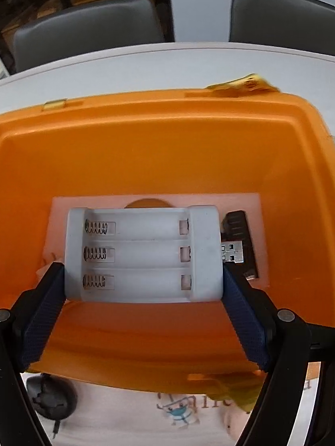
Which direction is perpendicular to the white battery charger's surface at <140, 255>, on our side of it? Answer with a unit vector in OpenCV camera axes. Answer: x=0.07, y=-0.26, z=-0.96
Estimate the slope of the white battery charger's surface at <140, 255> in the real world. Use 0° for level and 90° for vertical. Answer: 10 degrees
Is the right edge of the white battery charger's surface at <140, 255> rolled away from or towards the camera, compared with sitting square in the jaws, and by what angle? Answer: Towards by 1 degree
